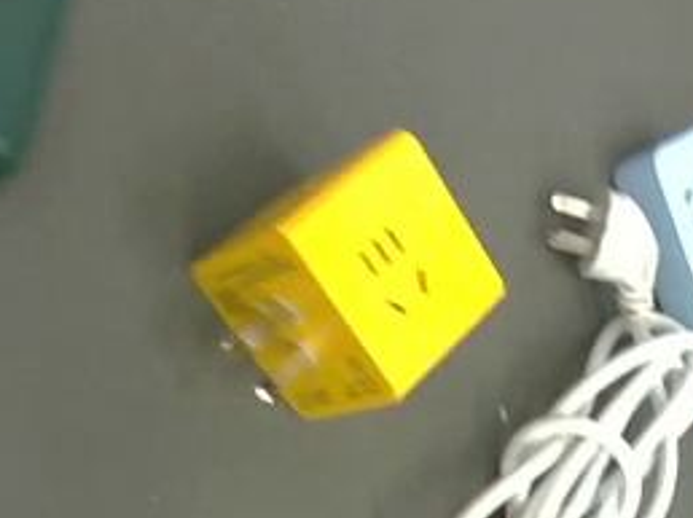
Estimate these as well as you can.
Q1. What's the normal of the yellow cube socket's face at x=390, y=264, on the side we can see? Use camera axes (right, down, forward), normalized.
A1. (0.51, -0.20, -0.83)

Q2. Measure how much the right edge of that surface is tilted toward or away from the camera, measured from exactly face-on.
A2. 34 degrees away.

